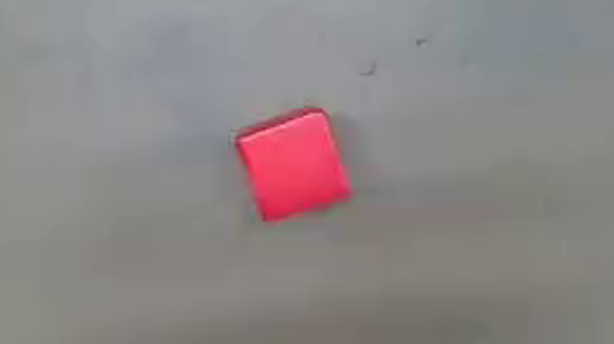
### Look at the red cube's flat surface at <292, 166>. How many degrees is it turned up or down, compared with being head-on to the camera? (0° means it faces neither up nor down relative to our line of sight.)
Down by 6 degrees

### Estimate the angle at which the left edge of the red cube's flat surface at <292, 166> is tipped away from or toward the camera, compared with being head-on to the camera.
Toward by 5 degrees

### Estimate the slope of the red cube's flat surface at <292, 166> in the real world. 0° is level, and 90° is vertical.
3 degrees

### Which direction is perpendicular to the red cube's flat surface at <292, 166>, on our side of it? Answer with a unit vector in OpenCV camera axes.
[0.11, 0.11, -0.99]

